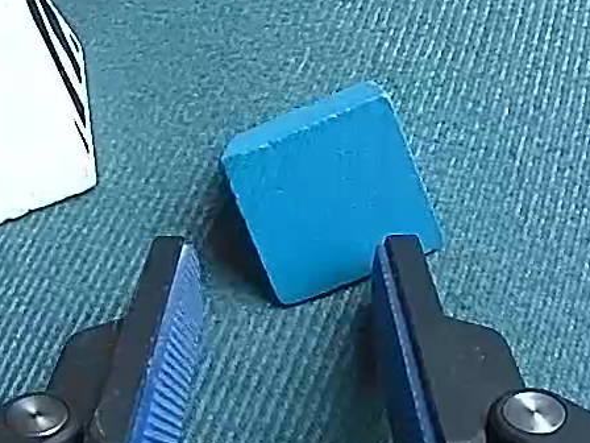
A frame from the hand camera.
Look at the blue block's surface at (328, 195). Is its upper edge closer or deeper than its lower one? Closer
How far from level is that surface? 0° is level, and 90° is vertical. 45°
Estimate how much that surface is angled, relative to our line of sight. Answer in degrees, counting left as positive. 0
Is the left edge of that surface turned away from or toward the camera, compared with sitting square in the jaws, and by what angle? Away by 3°
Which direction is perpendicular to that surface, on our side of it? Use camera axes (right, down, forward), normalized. (-0.04, 0.26, -0.96)
